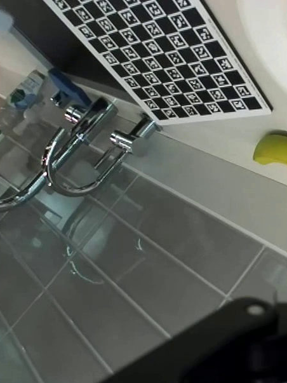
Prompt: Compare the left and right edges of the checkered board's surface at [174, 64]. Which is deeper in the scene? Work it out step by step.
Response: Normal (right, down, forward): [-0.46, 0.82, -0.34]
Result: the left edge

